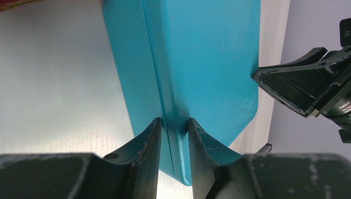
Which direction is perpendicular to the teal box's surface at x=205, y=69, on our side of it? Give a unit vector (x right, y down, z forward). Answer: x=0.74, y=0.17, z=-0.65
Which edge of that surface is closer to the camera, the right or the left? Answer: left
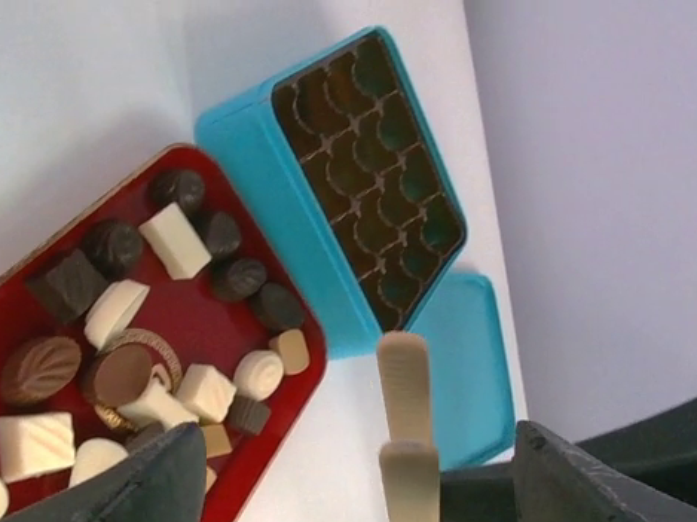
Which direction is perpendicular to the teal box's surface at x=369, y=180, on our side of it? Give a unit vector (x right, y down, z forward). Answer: x=0.78, y=-0.20, z=-0.60
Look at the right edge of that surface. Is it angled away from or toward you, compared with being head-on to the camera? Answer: away
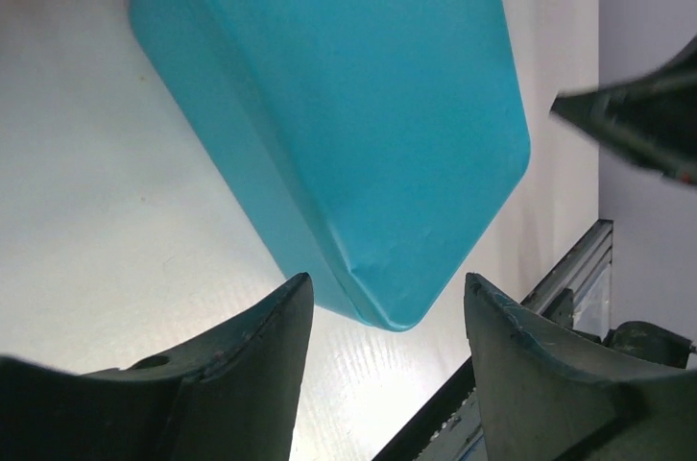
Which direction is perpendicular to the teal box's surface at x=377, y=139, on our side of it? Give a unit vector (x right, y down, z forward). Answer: x=0.65, y=0.07, z=-0.75
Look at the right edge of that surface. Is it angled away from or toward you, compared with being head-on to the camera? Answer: away
